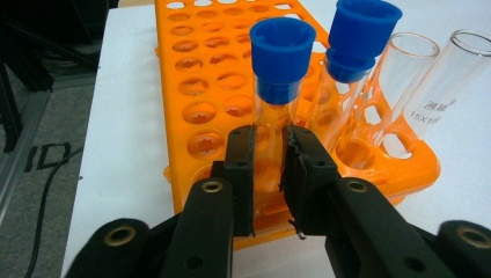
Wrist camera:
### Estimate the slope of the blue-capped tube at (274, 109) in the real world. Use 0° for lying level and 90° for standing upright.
88 degrees

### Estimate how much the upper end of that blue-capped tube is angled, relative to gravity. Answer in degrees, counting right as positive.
-1

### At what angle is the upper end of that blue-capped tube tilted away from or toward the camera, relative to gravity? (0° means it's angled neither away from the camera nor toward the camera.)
away from the camera by 2 degrees

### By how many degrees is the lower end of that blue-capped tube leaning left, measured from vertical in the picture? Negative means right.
7

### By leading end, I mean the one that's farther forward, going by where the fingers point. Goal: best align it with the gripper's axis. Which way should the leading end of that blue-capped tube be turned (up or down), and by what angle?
turn it up by 58 degrees

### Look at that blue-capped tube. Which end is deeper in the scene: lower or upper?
the lower end

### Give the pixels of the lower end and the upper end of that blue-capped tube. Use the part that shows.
(264, 193) and (284, 18)

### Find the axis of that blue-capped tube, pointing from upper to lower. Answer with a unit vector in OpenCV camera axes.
[0.00, 0.65, 0.76]

